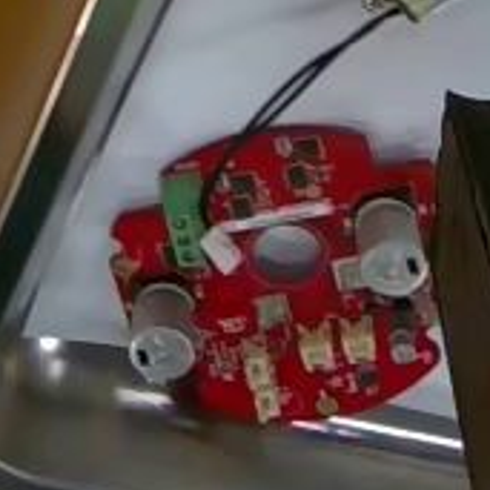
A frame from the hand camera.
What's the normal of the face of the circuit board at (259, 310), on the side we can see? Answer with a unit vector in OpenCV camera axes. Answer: (-0.01, 0.67, -0.75)
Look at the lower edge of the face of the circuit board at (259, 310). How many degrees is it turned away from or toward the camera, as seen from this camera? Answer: away by 44 deg
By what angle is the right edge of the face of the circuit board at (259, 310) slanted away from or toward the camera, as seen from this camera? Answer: 0 deg
